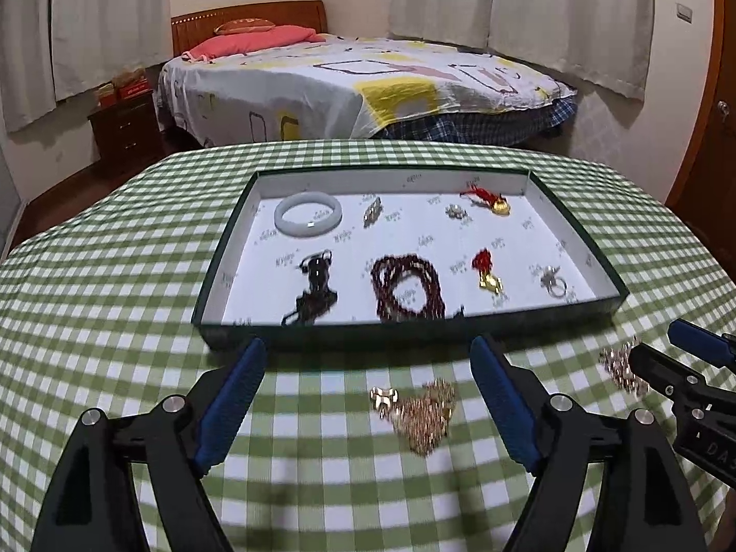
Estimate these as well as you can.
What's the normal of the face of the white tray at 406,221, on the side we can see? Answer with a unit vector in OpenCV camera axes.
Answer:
x=0.02, y=-0.70, z=-0.71
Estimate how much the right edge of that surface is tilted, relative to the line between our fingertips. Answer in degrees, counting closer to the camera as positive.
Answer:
0
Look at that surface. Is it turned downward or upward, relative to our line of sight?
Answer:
up
